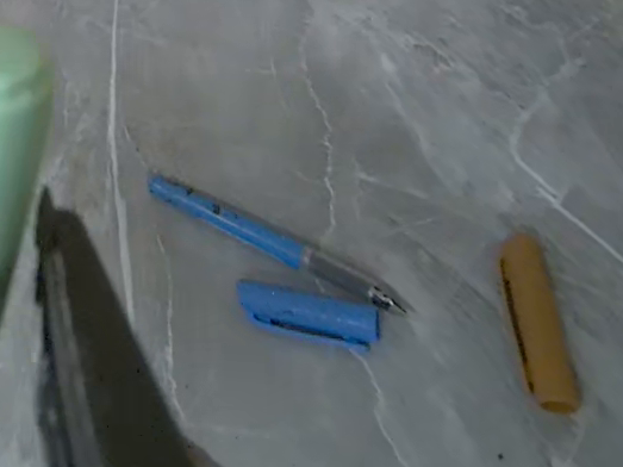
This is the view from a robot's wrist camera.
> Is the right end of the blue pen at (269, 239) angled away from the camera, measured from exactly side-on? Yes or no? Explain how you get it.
Ends: right (406, 306); left (149, 181)
Axis, left to right (right, down, forward): x=0.92, y=0.32, z=-0.24
Result: No
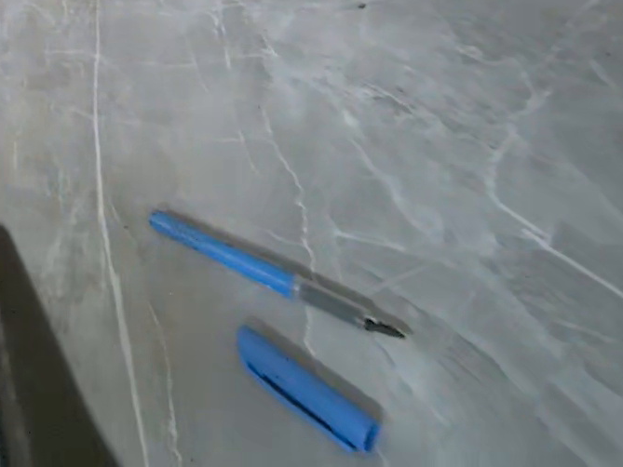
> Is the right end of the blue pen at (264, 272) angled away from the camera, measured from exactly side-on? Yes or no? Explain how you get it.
Ends: right (405, 338); left (149, 218)
Axis, left to right (right, down, forward): x=0.90, y=0.26, z=-0.34
Result: No
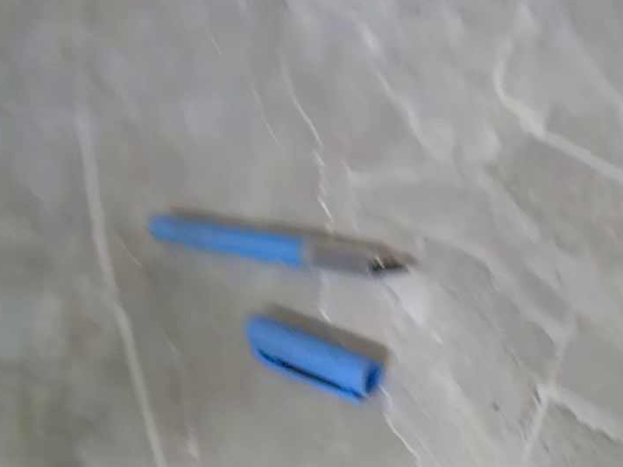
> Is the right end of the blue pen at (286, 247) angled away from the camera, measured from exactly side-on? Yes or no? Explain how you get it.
Ends: right (405, 265); left (149, 226)
Axis, left to right (right, down, forward): x=0.82, y=0.08, z=-0.57
Result: No
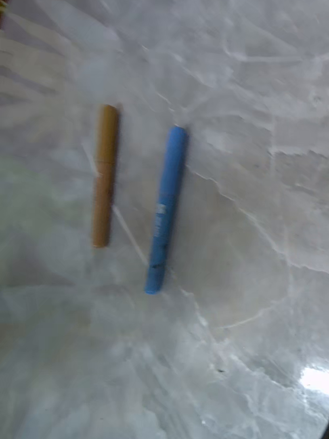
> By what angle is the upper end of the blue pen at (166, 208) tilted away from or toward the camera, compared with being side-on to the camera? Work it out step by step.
Ends: upper (179, 126); lower (151, 294)
Axis, lower to upper (right, down, forward): x=0.12, y=-0.99, z=-0.02
Result: 0°
